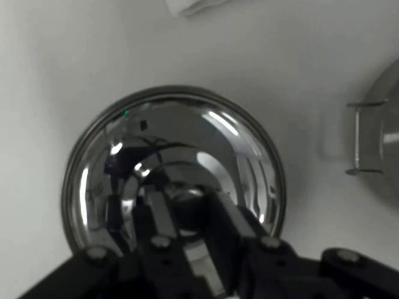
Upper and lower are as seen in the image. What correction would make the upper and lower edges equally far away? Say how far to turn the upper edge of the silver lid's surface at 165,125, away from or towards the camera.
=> Turn it towards the camera by 8°
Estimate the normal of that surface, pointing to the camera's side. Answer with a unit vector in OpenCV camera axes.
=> (0.16, -0.08, -0.98)
